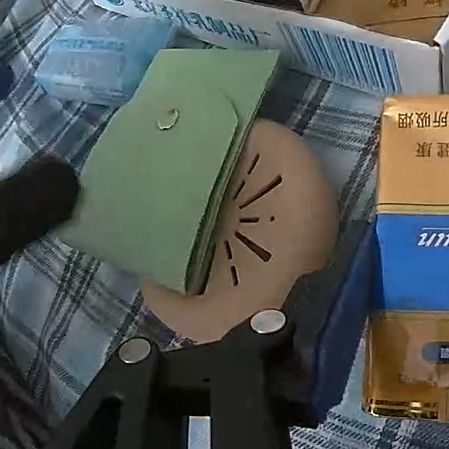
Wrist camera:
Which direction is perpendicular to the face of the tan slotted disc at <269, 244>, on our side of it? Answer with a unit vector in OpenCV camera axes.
(-0.54, -0.35, -0.76)
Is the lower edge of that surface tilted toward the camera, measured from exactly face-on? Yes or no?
Yes.
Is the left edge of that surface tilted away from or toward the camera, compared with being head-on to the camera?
Away.
